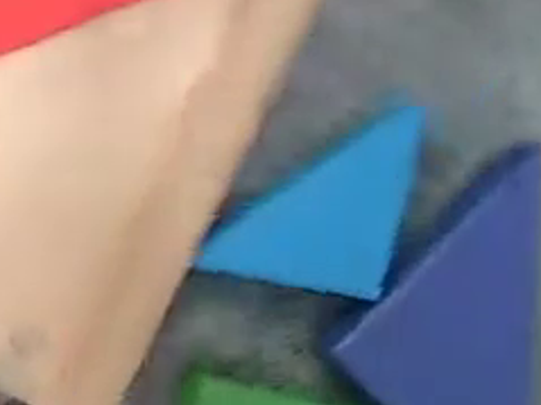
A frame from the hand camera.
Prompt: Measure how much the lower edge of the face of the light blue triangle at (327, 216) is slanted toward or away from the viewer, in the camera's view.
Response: 6 degrees away

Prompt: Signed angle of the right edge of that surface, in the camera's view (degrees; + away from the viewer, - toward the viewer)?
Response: 24

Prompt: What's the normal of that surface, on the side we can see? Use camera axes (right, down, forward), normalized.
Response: x=0.36, y=0.08, z=-0.93

